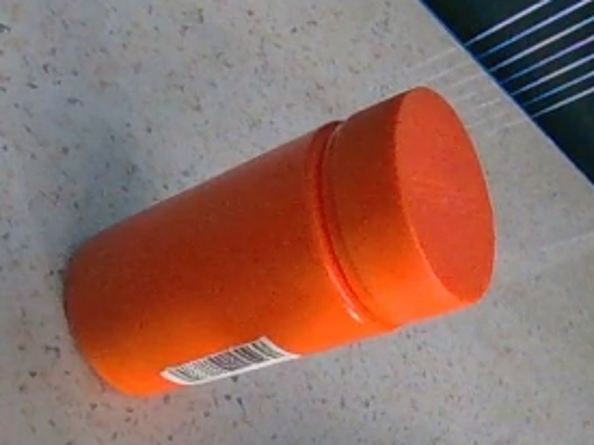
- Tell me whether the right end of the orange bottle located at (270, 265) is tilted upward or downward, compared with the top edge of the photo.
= upward
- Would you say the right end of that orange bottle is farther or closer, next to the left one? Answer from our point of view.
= closer
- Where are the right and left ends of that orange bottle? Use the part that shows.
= (485, 184) and (75, 339)
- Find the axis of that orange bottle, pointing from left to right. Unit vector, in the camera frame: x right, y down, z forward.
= x=0.83, y=-0.31, z=-0.47
